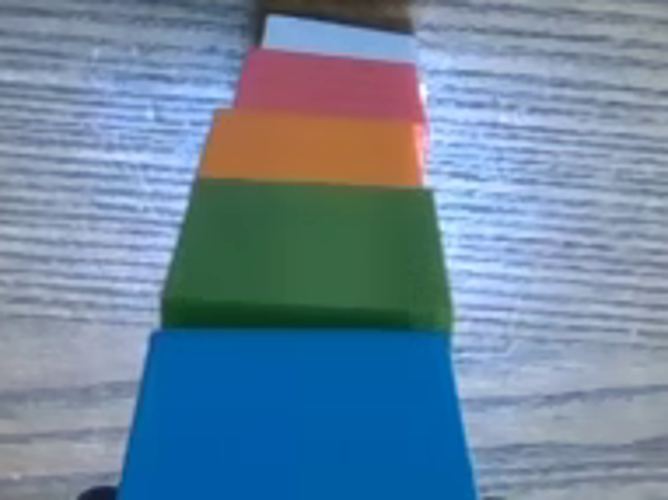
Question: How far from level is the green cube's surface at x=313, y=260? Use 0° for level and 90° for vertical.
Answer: 88 degrees

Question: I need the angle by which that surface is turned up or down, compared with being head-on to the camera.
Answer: up by 61 degrees

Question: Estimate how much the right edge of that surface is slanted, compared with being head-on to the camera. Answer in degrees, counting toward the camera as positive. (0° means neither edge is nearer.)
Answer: -3

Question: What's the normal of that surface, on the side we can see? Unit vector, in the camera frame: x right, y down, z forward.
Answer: (0.03, -0.88, -0.48)

